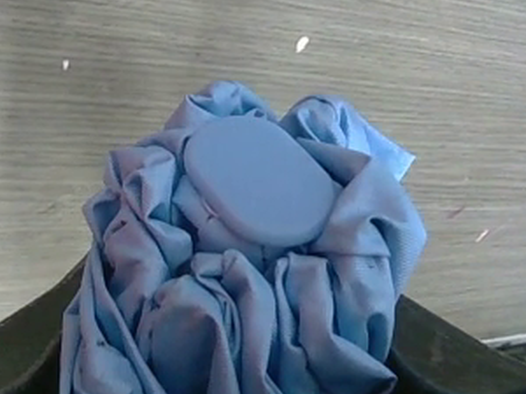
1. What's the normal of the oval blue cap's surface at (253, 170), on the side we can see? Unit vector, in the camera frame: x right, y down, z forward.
[0.13, -0.60, -0.79]
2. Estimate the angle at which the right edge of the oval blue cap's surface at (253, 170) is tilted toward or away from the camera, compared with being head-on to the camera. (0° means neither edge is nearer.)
9° away.
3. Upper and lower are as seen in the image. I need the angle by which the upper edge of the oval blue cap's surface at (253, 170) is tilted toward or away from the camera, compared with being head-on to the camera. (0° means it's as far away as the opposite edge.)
39° away.
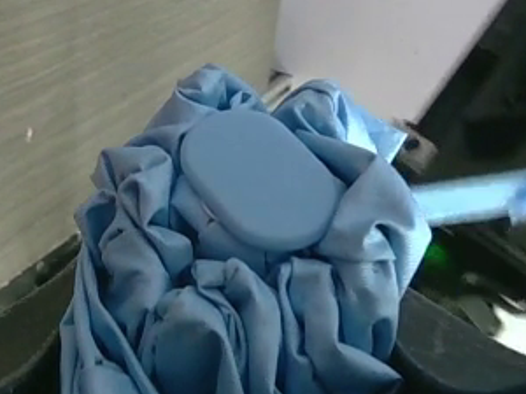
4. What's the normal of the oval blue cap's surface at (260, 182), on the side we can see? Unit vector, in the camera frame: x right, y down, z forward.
[0.08, -0.66, -0.74]
